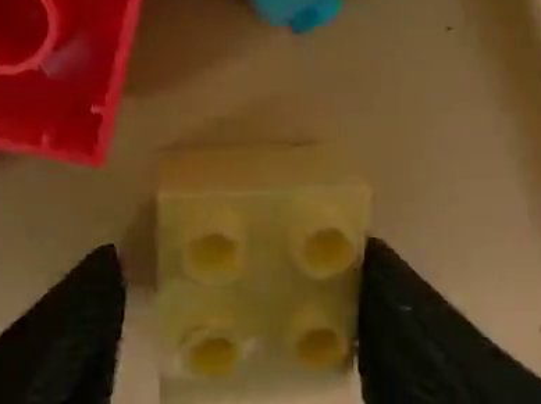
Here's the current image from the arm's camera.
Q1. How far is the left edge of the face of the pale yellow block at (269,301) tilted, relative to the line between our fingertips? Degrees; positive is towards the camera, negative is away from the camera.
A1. 4

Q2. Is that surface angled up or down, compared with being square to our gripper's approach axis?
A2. Up

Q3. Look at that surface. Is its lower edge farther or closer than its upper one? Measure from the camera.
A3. Farther

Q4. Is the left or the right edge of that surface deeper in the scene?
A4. Right

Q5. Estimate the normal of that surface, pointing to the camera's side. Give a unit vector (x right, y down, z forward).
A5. [0.12, 0.40, -0.91]

